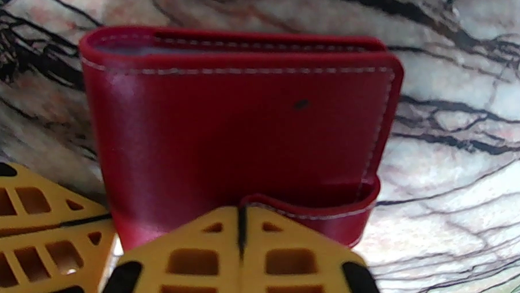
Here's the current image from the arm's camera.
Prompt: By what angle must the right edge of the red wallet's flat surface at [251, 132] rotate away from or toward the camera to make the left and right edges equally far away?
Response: Turn it toward the camera by 5°.

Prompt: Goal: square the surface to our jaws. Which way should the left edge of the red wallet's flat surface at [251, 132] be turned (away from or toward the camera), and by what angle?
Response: Turn it away from the camera by 4°.

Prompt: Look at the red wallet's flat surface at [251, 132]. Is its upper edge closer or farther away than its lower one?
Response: Closer.

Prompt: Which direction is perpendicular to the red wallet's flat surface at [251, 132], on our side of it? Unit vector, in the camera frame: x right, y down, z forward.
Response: [0.10, 0.60, -0.80]

